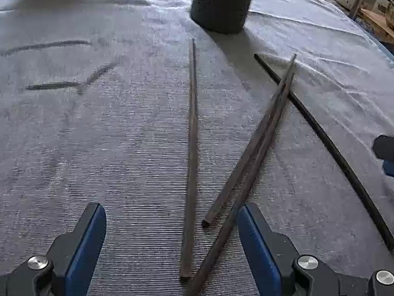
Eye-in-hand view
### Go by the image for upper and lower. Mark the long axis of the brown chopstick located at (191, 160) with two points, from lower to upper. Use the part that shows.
(187, 280) and (193, 39)

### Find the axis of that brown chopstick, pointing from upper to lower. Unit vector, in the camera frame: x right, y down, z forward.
(-0.01, 0.79, -0.62)

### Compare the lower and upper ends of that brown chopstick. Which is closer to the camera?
Lower

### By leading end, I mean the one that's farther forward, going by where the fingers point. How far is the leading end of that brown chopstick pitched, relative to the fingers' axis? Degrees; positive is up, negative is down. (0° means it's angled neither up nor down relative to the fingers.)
35

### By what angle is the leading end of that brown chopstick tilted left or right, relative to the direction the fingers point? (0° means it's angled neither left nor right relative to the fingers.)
Right by 5 degrees

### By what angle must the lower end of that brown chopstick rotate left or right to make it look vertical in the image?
Turn it right by 2 degrees

